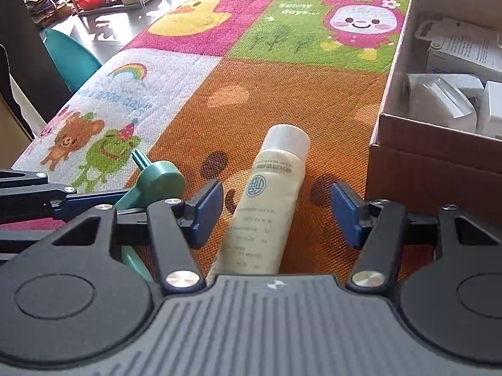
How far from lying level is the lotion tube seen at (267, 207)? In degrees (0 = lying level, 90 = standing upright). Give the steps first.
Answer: Ends: lower (238, 287); upper (296, 126)
Axis, upper to lower (right, down, forward): (-0.33, 0.84, -0.43)
Up: (-0.19, -0.54, -0.82)
Result: 2 degrees.
